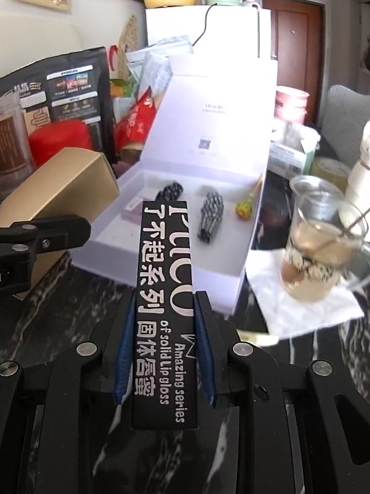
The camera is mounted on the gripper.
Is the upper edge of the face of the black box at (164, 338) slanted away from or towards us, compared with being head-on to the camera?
Away from us.
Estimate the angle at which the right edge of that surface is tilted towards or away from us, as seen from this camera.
1 degree away from us.
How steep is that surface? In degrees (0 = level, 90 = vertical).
10 degrees.
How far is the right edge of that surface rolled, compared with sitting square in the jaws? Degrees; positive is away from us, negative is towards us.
0
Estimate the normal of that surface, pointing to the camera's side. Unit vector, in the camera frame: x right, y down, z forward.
(0.07, -0.60, -0.80)
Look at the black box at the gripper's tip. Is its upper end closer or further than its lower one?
Further.
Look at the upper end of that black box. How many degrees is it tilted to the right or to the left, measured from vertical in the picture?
0 degrees.
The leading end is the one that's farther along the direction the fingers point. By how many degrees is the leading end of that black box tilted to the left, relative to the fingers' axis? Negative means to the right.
0
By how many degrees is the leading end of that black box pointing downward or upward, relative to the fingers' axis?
34 degrees upward.
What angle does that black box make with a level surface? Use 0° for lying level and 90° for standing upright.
10 degrees.
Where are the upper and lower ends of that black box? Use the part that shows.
(166, 201) and (164, 430)
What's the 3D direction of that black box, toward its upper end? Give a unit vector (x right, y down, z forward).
(-0.04, -0.80, 0.60)
